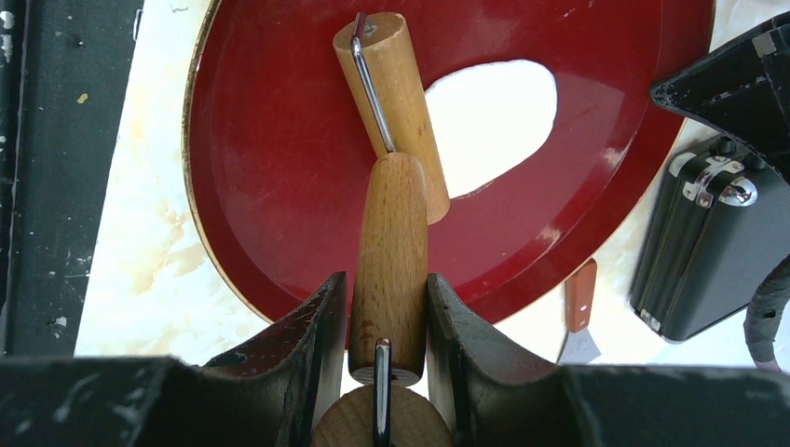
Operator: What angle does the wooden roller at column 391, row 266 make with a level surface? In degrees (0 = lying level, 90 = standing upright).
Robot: 62 degrees.
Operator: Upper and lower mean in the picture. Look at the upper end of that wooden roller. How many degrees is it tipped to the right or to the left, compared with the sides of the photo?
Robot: Right by 3 degrees.
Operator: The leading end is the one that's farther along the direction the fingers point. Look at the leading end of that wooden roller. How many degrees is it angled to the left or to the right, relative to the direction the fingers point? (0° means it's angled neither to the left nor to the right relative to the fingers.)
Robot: Right by 2 degrees.
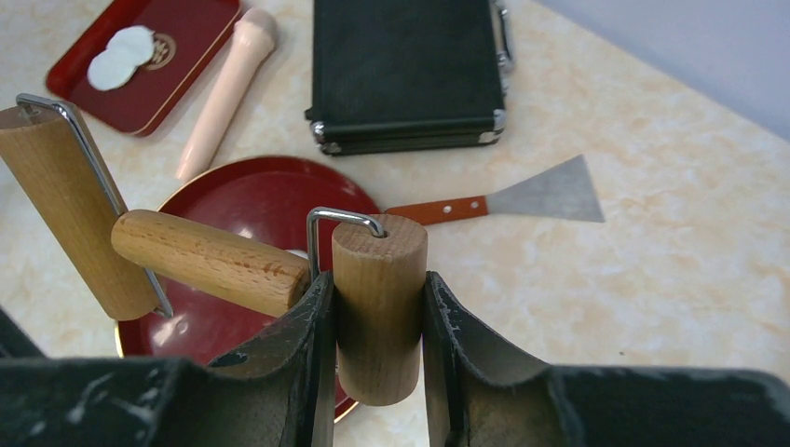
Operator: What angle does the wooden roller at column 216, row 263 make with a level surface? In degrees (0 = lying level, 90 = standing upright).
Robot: 10 degrees.
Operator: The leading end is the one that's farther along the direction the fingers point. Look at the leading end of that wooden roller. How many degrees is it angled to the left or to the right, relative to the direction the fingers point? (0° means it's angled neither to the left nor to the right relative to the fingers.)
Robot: Left by 67 degrees.
